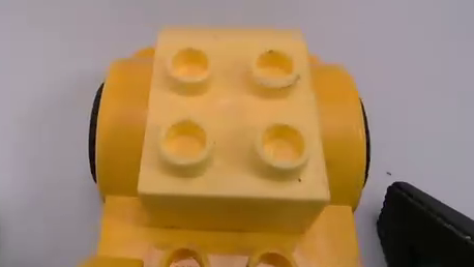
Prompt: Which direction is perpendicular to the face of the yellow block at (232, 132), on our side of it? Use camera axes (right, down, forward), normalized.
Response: (0.11, -0.42, -0.90)

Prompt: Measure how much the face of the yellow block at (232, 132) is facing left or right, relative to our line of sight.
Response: right by 7 degrees

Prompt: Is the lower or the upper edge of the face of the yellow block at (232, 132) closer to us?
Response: lower

